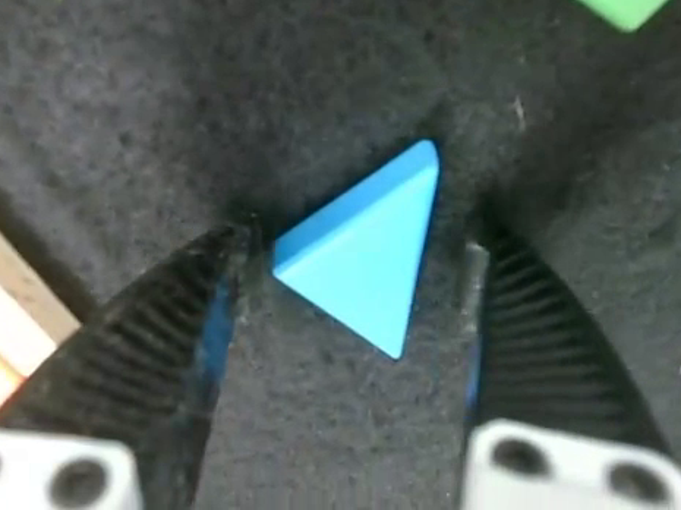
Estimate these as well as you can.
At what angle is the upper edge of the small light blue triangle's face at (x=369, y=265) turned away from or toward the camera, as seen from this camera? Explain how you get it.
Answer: Normal (right, down, forward): [0.12, 0.72, -0.69]
Result: toward the camera by 47°
